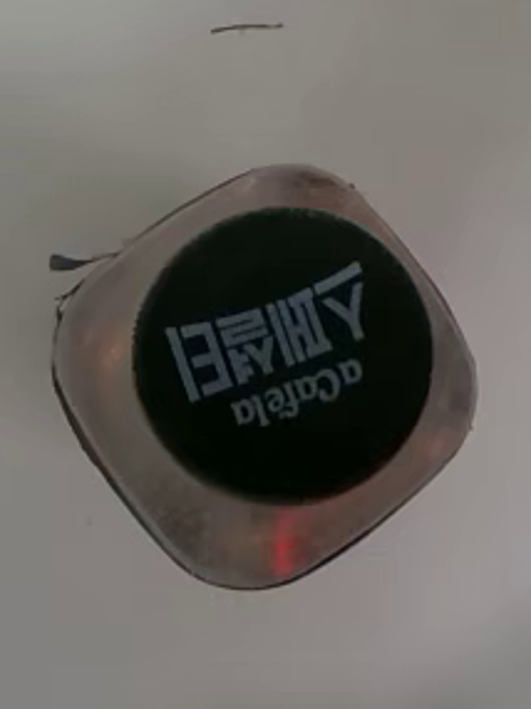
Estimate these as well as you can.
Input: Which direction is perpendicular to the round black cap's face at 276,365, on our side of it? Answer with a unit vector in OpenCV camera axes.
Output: (0.01, -0.03, -1.00)
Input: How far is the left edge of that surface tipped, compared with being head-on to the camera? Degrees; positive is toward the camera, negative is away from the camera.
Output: 2
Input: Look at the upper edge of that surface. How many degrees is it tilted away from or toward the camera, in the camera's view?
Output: 1° away from the camera
